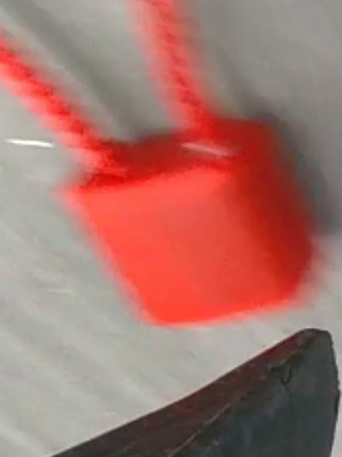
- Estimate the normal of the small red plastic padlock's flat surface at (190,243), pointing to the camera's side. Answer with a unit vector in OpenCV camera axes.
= x=-0.32, y=0.54, z=-0.78
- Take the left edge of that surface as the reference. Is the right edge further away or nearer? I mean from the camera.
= Nearer.
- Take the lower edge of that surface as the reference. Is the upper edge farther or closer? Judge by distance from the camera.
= Closer.
